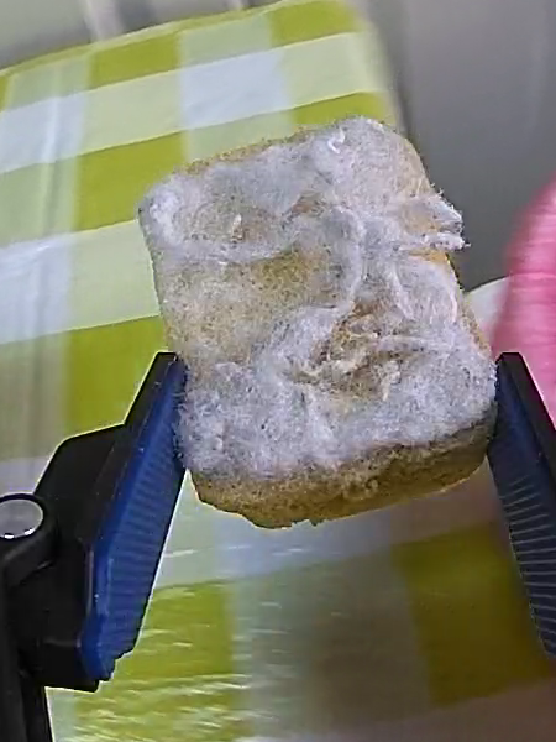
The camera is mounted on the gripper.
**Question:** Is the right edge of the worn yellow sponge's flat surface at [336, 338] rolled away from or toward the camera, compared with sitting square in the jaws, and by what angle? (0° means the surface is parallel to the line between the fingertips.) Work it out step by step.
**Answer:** Normal (right, down, forward): [-0.15, -0.29, -0.95]
Line between the fingertips: [1.00, 0.01, -0.07]
Result: 5 degrees toward the camera.

